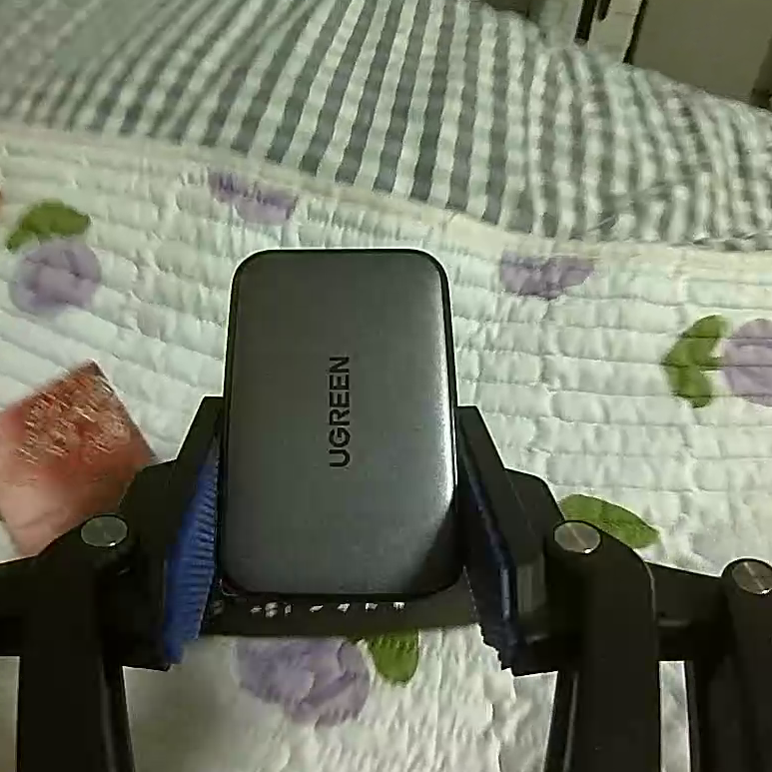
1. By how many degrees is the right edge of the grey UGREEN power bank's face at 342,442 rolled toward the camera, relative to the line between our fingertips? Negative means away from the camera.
5
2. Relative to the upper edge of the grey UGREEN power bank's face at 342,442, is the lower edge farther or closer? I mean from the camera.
Closer
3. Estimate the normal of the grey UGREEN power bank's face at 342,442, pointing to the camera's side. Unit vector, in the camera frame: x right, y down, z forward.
x=-0.01, y=-0.37, z=-0.93
